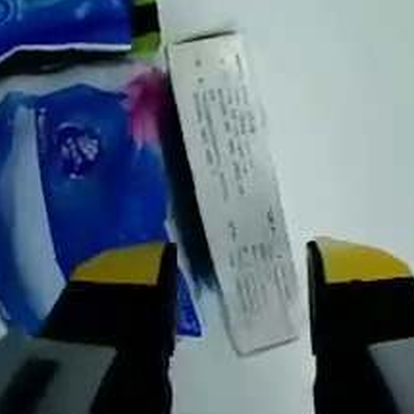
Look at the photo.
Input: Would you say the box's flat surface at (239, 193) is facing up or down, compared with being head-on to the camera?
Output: Down
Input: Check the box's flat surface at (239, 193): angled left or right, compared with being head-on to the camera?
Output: Right
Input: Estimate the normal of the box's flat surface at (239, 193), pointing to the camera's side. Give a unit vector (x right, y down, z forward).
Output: x=0.13, y=0.20, z=-0.97
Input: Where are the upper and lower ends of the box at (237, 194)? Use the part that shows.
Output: (206, 37) and (271, 349)
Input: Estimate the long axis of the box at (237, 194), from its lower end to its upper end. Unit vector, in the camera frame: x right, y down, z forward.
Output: x=-0.20, y=-0.95, z=-0.22
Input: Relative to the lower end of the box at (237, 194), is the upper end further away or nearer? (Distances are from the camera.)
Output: Nearer
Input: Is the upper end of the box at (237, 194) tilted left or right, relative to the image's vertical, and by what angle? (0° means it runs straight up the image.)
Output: Left by 12°
